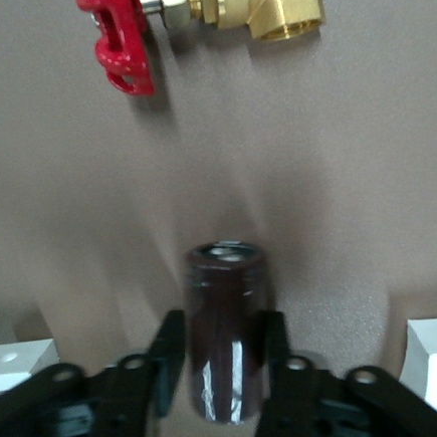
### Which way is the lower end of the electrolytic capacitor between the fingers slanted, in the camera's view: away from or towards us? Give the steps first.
Ends: lower <226, 423>; upper <228, 242>
Axis, upper to lower (right, down, forward): [-0.01, 0.99, 0.16]
Result: Away

